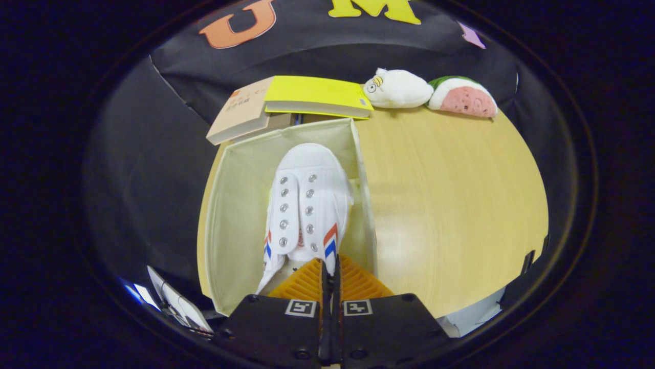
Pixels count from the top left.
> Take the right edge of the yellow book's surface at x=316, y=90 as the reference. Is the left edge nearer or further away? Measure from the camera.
Nearer.
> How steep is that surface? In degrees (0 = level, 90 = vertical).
25 degrees.
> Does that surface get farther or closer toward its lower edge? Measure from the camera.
Closer.
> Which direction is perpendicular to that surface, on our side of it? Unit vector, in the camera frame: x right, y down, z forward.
x=0.23, y=-0.41, z=-0.88
